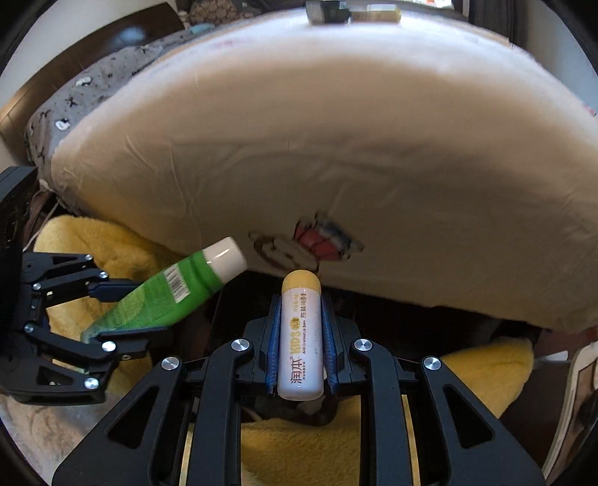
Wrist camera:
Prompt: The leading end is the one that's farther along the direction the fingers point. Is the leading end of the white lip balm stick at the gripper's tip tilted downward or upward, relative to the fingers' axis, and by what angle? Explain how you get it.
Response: Ends: upper [301, 270]; lower [301, 402]
Axis, lower to upper (right, down, forward): [0.01, -0.65, 0.76]
Fingers: [-0.01, -0.24, 0.97]
Result: upward by 27 deg

